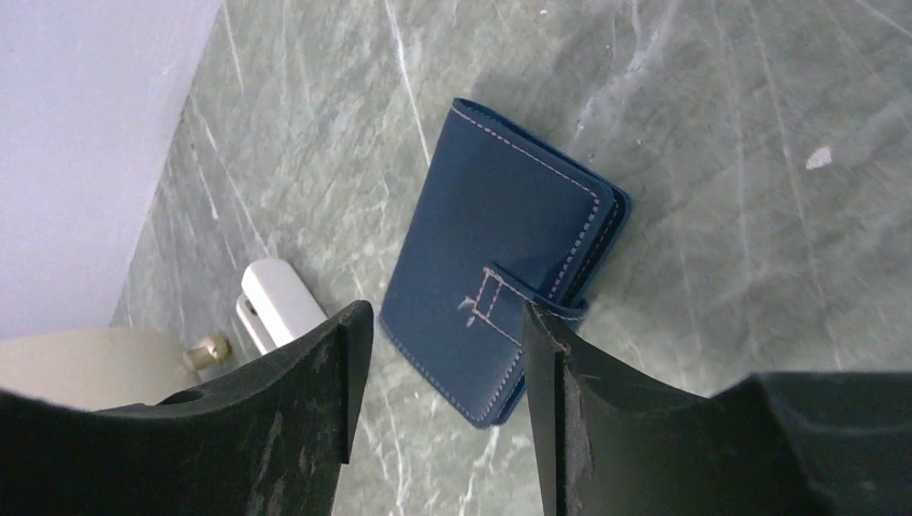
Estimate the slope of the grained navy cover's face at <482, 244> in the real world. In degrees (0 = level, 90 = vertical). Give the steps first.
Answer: Normal (right, down, forward): x=-0.66, y=0.13, z=-0.74
Up: x=-0.67, y=0.15, z=-0.72
Result: 2°
